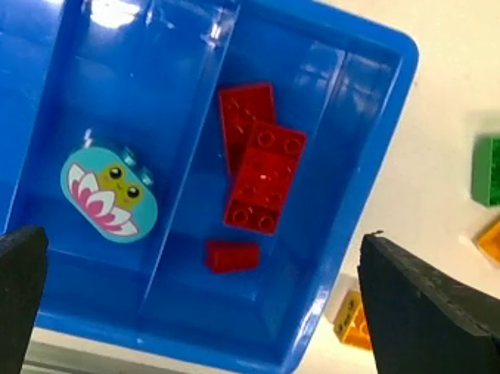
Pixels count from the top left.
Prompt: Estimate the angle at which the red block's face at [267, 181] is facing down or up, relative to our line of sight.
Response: Down by 14°.

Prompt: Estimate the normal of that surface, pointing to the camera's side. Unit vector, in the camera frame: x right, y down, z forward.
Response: (0.05, 0.26, -0.96)

